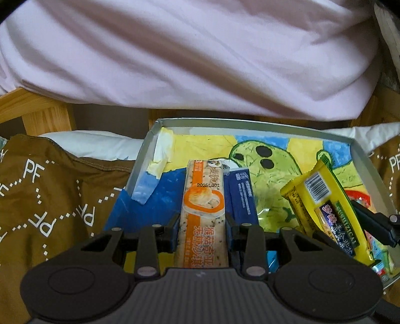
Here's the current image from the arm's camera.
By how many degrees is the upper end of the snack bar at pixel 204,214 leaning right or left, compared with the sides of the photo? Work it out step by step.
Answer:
Ends: upper 208,160; lower 201,269
Result: 4 deg right.
